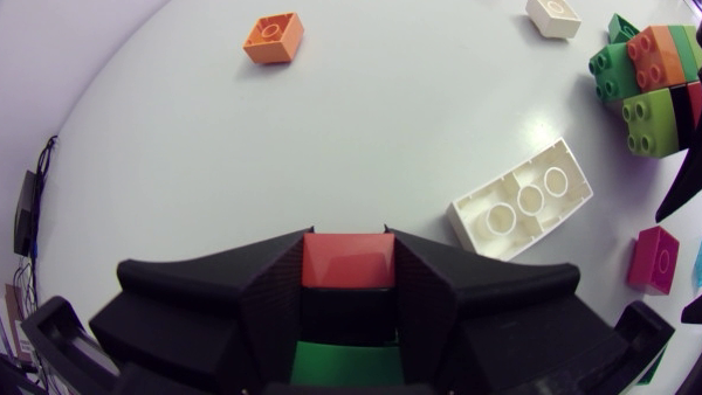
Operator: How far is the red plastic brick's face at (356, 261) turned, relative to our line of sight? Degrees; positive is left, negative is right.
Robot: 1
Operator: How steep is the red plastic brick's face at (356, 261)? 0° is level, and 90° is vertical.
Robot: 10 degrees
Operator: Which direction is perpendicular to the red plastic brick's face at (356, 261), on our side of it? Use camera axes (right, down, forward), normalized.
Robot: (-0.04, -0.18, -0.98)
